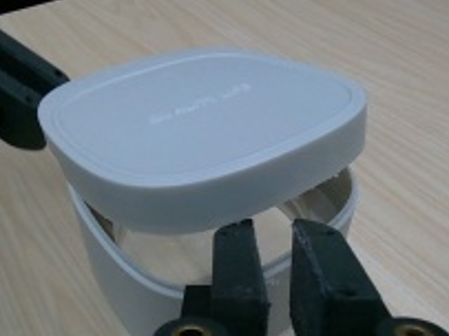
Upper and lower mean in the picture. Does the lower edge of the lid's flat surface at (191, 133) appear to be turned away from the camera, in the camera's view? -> nope
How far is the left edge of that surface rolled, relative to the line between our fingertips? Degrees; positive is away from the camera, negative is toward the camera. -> 3
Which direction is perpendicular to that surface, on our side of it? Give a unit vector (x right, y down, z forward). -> x=-0.06, y=-0.82, z=-0.57
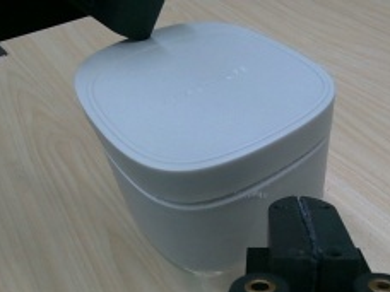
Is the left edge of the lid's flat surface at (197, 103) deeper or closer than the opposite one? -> deeper
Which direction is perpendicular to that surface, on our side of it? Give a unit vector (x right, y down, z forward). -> x=-0.13, y=-0.74, z=-0.66
